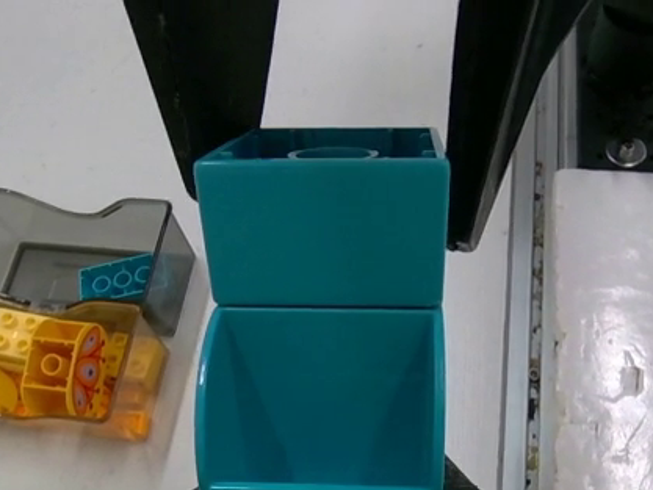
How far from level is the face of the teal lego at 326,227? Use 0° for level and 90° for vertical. 50 degrees
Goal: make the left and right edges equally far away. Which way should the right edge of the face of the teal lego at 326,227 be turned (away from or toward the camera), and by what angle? turn it 7 degrees away from the camera
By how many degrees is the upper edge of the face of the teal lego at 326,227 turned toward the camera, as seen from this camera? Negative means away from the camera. 15
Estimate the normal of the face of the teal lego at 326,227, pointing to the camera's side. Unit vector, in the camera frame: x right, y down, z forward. x=-0.12, y=0.29, z=-0.95
